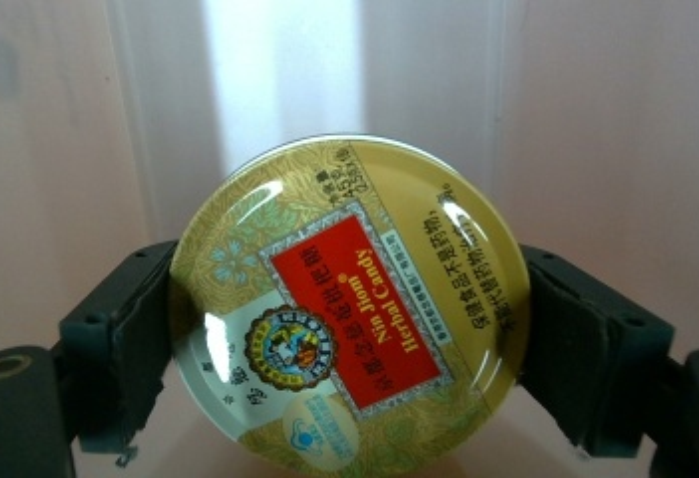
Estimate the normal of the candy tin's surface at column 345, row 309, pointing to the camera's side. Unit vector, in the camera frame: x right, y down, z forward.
x=0.04, y=0.21, z=-0.98
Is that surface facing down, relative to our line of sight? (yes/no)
Yes.
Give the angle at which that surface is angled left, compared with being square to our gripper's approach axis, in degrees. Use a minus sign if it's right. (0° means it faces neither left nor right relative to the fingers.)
5
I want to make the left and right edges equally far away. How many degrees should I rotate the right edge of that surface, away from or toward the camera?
Turn it toward the camera by 2 degrees.
